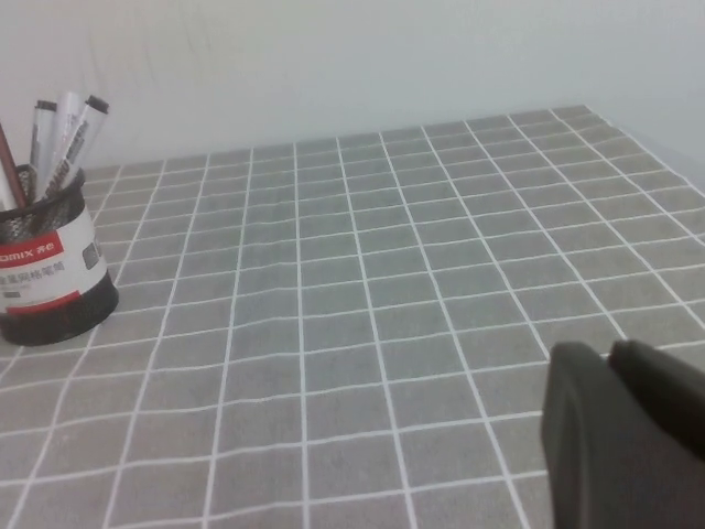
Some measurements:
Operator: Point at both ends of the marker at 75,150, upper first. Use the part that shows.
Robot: 101,100 and 49,200
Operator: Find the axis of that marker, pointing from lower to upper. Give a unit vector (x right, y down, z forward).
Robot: x=0.39, y=-0.90, z=0.17
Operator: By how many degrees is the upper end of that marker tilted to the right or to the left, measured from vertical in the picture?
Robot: 28° right
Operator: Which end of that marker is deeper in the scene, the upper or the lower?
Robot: upper
